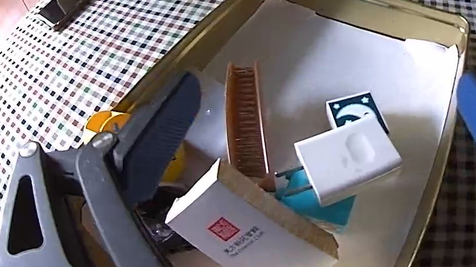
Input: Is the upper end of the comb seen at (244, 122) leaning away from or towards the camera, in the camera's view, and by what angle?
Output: away by 29 deg
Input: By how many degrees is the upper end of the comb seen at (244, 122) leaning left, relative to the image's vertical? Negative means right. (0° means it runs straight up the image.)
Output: 4
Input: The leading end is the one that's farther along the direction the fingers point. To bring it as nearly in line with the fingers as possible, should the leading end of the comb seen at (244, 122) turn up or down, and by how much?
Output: turn it down by 22 deg
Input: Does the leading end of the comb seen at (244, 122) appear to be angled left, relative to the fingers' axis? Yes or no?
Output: yes
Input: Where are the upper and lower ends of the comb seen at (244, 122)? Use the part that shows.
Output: (241, 63) and (249, 181)
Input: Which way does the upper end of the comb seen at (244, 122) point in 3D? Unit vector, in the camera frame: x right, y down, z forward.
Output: x=-0.03, y=-0.90, z=0.44
